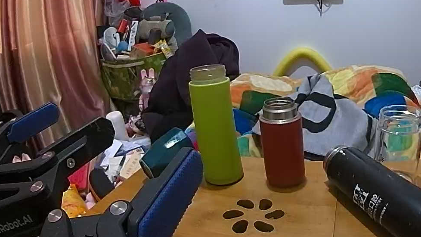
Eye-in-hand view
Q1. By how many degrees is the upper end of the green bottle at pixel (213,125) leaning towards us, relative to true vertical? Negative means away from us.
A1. -3

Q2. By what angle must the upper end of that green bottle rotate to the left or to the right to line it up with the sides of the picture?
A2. Turn it 11° right

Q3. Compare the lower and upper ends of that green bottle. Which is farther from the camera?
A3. Lower

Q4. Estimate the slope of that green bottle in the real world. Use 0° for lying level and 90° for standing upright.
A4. 87°

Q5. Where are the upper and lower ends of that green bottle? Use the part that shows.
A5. (204,65) and (226,184)

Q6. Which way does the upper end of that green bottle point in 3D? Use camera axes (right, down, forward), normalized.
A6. (-0.16, -0.94, -0.31)

